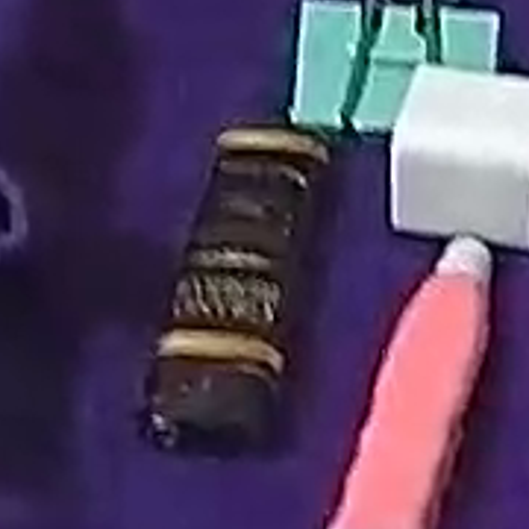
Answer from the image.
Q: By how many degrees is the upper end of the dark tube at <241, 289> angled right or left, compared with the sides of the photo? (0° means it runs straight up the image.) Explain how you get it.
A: Ends: upper <280, 121>; lower <204, 458>
Result: 13° right.
